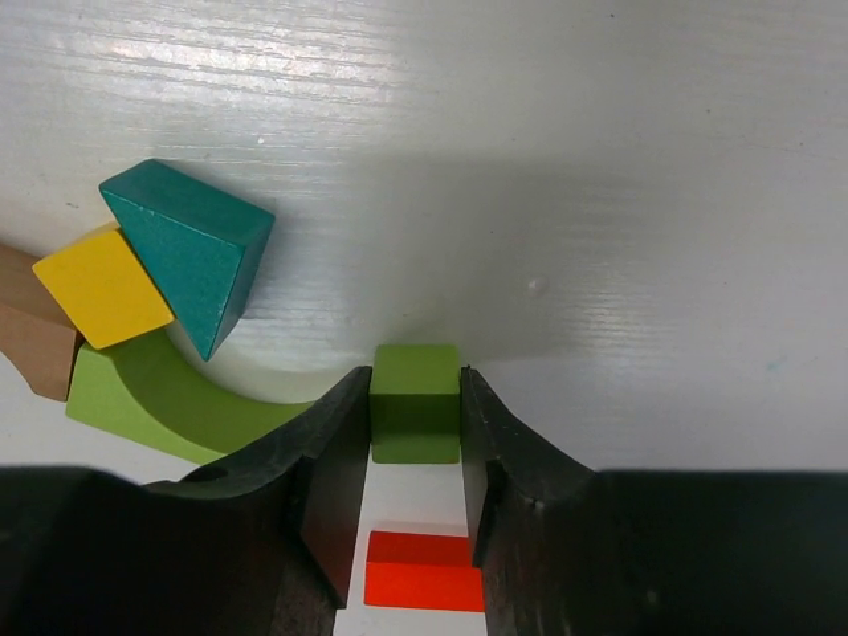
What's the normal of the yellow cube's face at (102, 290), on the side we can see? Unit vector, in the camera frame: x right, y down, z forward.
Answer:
[-0.03, 0.45, -0.89]
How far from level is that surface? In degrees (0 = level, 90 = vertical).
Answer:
1°
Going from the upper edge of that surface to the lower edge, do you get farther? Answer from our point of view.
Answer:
yep
